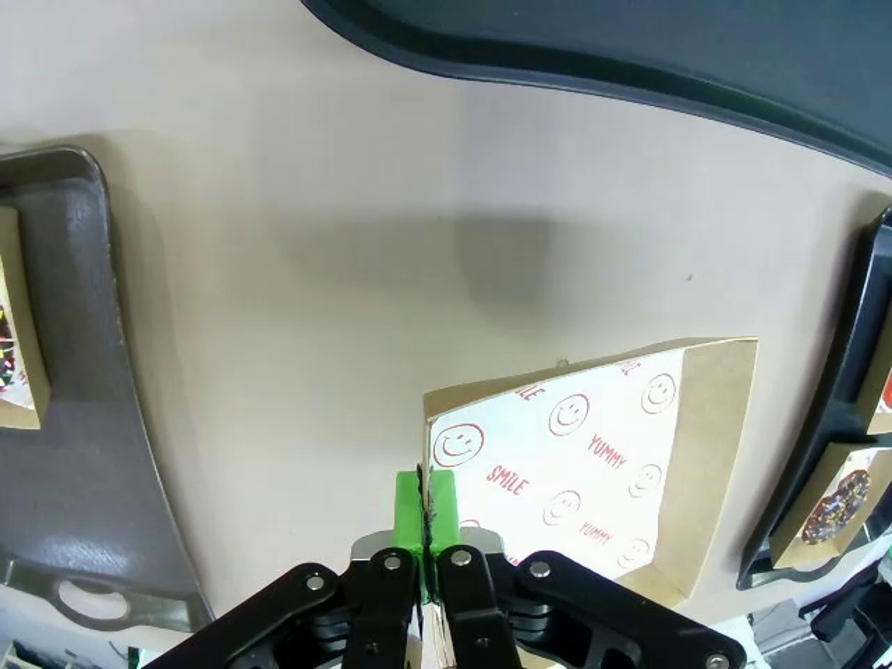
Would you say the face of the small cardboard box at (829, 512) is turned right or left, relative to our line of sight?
Right
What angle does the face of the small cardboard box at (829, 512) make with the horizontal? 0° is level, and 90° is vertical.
3 degrees
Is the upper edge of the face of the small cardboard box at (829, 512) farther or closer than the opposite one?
Closer
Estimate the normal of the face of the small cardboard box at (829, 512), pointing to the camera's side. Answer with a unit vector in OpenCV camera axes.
(0.08, 0.38, -0.92)
